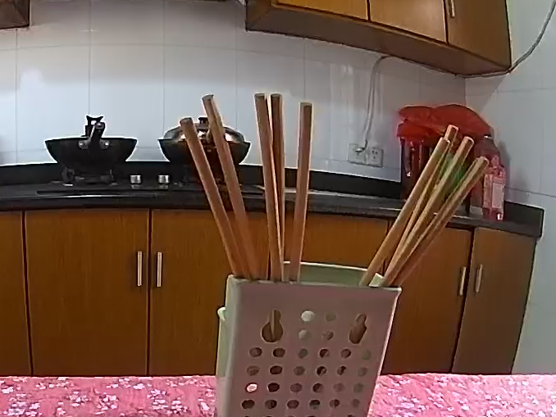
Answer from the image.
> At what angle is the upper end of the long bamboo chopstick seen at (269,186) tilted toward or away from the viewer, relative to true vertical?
toward by 21°
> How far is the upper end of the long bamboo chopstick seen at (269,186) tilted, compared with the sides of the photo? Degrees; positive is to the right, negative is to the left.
-4
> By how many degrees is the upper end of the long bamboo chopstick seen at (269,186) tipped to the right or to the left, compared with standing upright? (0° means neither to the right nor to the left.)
left by 7°
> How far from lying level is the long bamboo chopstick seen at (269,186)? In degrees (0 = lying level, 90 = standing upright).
68°
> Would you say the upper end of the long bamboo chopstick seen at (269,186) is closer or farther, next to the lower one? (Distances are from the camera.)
closer
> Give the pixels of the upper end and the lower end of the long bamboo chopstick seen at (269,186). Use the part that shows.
(260,92) and (275,280)
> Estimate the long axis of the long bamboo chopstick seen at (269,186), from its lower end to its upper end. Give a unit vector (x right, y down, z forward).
[-0.04, -0.91, -0.41]
